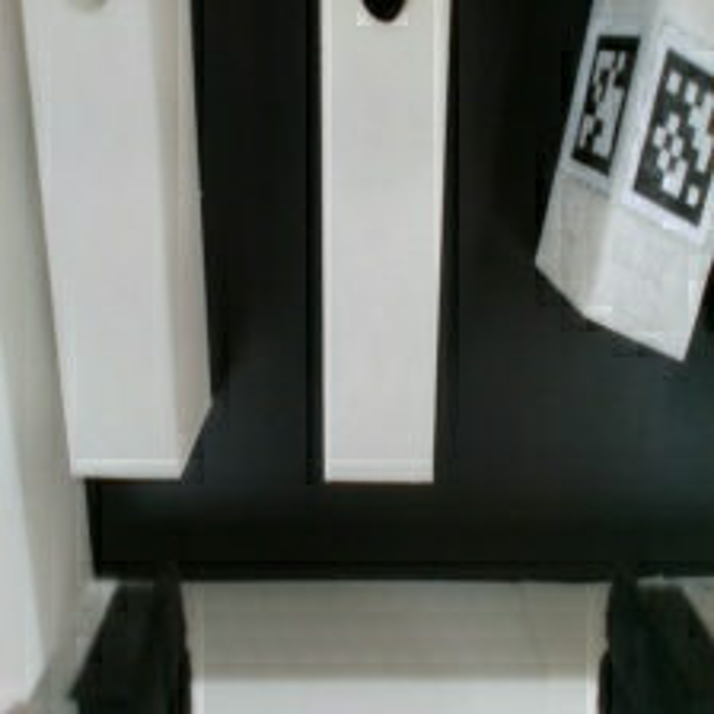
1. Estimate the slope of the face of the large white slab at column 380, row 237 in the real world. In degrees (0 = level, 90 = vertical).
1 deg
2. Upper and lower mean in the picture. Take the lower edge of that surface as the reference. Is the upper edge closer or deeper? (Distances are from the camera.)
closer
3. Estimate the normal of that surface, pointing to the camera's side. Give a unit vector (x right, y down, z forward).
(-0.02, 0.33, -0.94)
